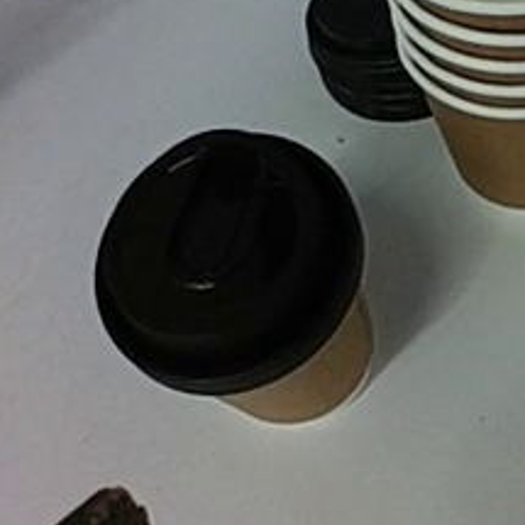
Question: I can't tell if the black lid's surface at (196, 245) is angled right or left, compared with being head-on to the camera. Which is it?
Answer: left

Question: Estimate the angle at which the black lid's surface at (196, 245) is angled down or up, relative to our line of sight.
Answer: up by 27°

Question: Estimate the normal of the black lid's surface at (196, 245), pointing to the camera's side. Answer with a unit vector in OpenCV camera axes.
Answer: (-0.27, -0.41, -0.87)

